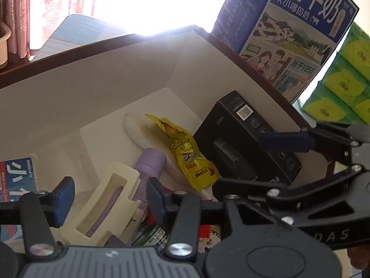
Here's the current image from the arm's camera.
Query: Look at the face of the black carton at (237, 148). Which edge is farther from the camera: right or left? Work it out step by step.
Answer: Normal (right, down, forward): x=-0.59, y=0.43, z=-0.69
Result: Left
